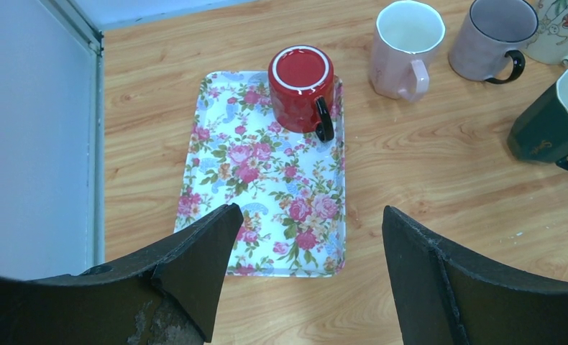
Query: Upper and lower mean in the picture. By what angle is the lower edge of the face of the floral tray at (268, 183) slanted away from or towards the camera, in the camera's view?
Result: Towards by 20°
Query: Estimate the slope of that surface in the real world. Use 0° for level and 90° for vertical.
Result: 0°
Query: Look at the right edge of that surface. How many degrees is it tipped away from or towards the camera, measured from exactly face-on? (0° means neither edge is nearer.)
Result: Towards by 9°
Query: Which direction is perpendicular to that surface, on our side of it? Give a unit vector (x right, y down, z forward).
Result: x=-0.10, y=-0.37, z=-0.92
